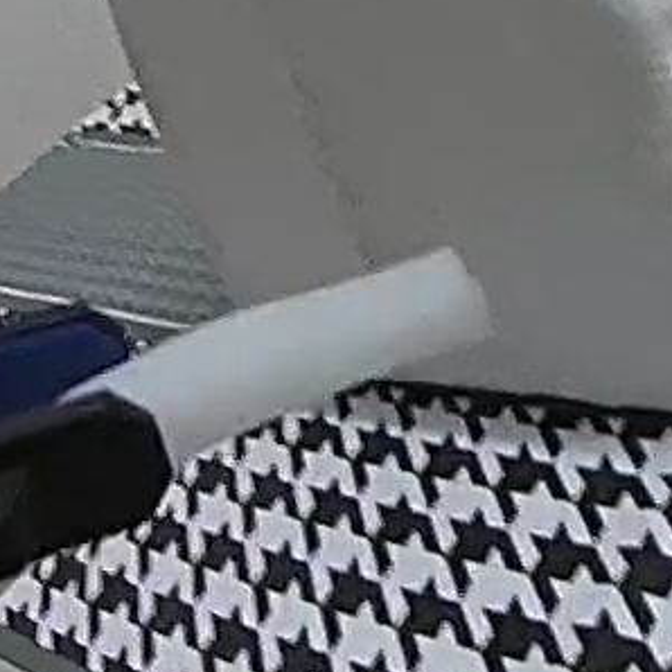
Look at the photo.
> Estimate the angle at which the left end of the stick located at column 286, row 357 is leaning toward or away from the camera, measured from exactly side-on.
5 degrees away
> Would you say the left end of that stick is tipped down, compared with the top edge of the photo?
yes
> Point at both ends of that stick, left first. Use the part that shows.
column 91, row 424 and column 483, row 290
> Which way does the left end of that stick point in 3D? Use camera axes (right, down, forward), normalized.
x=-0.95, y=0.32, z=0.04
